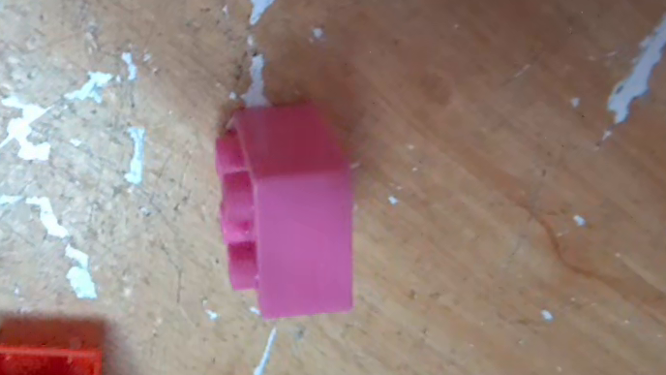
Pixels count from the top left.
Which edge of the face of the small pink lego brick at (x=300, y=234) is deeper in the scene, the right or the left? right
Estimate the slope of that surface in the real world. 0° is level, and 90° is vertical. 1°
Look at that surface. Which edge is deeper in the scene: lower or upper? lower
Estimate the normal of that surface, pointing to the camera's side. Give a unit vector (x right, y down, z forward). [0.25, 0.49, -0.83]
